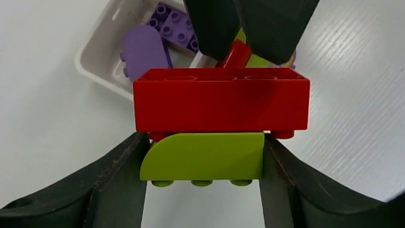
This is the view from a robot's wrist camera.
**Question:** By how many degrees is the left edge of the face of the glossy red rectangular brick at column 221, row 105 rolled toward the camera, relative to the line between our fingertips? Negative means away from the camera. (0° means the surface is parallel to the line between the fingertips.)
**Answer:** 1

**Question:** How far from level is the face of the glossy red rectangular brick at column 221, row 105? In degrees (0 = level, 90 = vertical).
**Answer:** 22°

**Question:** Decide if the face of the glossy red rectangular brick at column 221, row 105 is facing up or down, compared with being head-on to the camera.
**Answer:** down

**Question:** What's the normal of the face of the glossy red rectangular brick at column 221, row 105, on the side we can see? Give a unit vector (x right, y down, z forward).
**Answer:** [-0.02, 0.20, -0.98]

